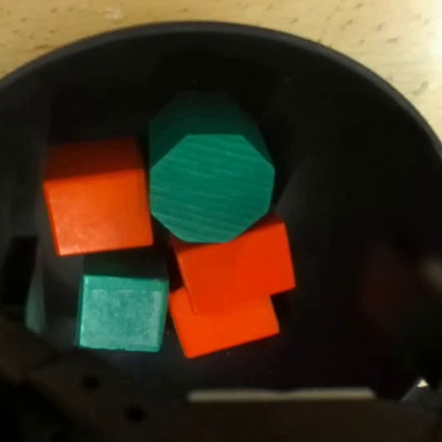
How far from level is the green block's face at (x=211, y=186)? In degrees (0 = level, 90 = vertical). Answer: 7 deg
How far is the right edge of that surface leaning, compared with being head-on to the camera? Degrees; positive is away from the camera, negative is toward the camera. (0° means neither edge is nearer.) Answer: 5
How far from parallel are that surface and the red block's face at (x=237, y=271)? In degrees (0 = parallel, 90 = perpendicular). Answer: 7 deg
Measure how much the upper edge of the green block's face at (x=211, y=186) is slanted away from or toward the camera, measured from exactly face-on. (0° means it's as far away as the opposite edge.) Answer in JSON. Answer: {"direction": "toward", "degrees": 26}
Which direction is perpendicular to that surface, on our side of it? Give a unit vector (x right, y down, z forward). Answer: x=0.09, y=0.48, z=-0.87
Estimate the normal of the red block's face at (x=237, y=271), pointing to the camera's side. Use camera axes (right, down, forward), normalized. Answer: x=0.17, y=0.40, z=-0.90
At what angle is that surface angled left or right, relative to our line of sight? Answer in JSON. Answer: {"direction": "right", "degrees": 13}
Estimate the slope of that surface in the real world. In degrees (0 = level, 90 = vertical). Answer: 5 deg
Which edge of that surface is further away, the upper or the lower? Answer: the lower edge
